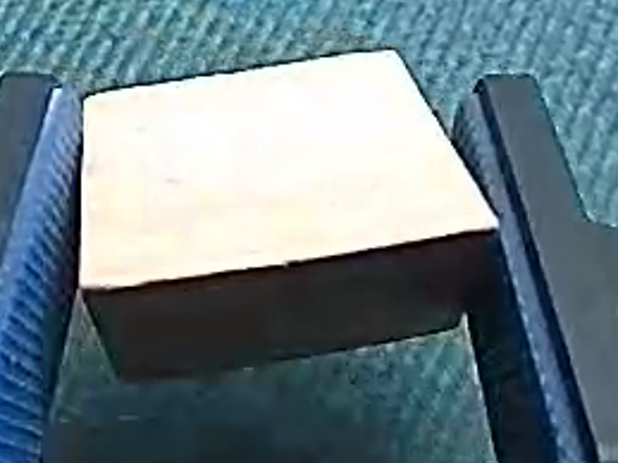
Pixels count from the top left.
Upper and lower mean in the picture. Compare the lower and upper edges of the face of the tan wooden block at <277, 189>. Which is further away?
the upper edge
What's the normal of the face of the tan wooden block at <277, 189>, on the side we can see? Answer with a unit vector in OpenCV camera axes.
[-0.09, -0.82, -0.56]
